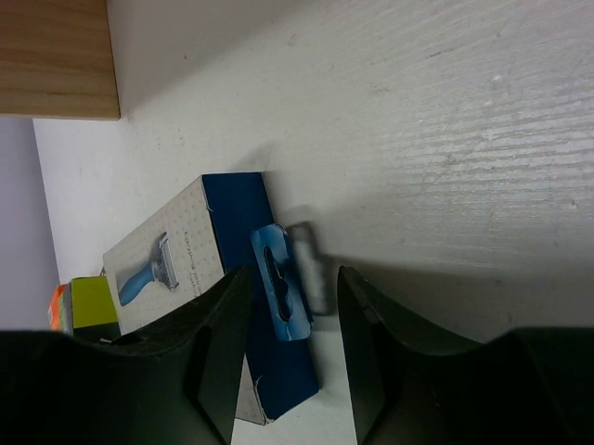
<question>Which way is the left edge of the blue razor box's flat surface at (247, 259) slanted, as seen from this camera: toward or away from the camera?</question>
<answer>toward</answer>
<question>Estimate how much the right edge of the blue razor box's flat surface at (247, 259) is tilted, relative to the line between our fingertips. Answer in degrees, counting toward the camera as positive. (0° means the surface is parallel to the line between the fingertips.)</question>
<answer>-36</answer>
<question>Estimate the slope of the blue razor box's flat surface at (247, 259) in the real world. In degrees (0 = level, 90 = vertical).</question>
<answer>88°</answer>
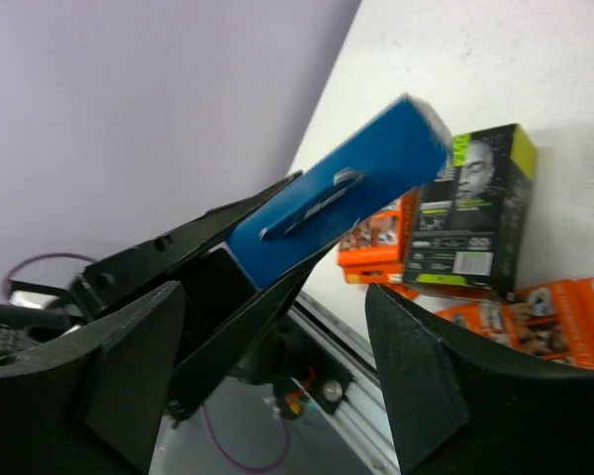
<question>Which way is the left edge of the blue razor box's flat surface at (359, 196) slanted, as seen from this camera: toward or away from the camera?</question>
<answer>away</answer>
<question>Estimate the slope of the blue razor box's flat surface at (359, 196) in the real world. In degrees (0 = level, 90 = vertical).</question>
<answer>45°</answer>
